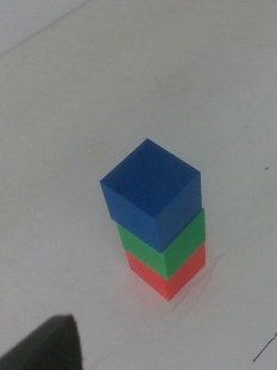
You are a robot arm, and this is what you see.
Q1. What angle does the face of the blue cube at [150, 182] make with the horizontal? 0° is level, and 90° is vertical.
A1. 5°

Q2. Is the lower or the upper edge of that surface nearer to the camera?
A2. the lower edge

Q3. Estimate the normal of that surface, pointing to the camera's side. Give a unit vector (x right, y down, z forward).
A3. [-0.13, -0.52, -0.84]

